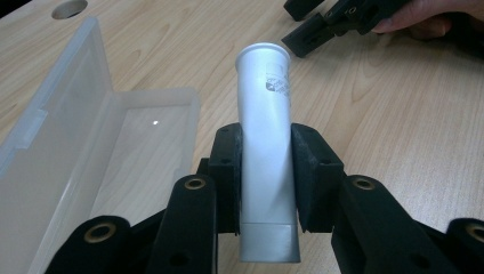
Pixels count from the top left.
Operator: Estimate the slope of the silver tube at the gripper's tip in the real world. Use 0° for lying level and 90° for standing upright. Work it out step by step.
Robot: Ends: lower (269, 262); upper (262, 43)
Axis, upper to lower (right, down, forward): [0.00, 0.94, -0.35]
Up: [-0.12, -0.54, -0.83]
Result: 12°
